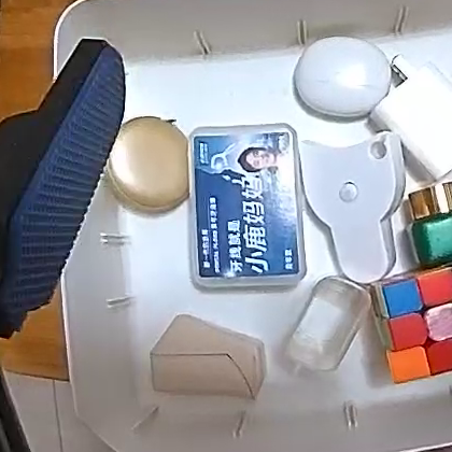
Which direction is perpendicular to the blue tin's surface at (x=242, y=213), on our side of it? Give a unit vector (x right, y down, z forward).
[-0.14, -0.02, -0.99]

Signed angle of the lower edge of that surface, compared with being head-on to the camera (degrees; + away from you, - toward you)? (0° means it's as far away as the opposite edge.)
-2

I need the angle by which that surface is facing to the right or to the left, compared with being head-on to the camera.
7° left.

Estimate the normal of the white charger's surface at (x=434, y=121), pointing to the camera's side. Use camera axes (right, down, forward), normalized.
[-0.17, -0.01, -0.99]

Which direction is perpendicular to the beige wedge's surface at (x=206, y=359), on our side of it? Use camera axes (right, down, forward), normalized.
[-0.11, -0.04, -0.99]

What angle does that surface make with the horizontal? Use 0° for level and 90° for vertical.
1°.

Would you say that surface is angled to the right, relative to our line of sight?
No.

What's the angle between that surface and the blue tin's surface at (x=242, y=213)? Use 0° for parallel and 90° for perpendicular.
2°.

